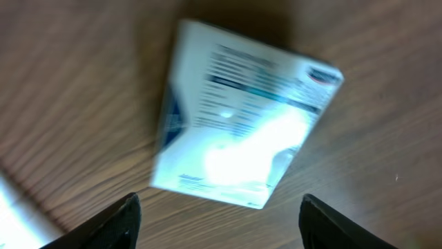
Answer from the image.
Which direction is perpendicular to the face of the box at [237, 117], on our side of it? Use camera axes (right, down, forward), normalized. [0.01, 0.50, -0.87]
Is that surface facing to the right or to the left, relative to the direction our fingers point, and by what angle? 0 deg
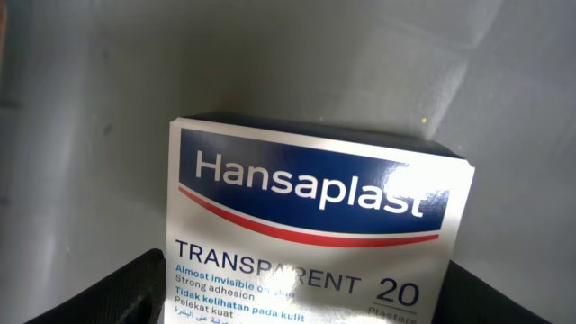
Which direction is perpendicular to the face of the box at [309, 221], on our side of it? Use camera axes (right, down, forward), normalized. [-0.13, 0.21, -0.97]
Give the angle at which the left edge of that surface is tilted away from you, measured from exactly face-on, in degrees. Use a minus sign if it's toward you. 4
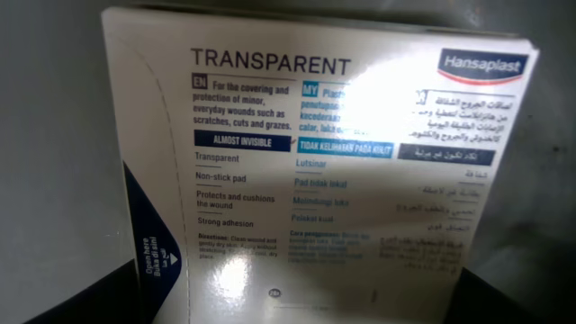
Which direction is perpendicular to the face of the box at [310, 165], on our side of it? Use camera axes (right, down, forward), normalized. [-0.01, 0.32, -0.95]
